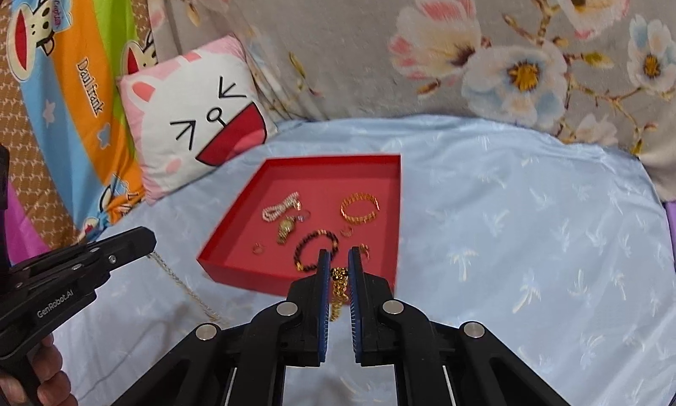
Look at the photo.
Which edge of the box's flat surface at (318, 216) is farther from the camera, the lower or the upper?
The upper edge
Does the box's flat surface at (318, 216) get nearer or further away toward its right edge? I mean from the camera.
Nearer
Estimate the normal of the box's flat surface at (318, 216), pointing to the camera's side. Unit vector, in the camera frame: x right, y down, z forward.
(-0.15, -0.75, -0.65)
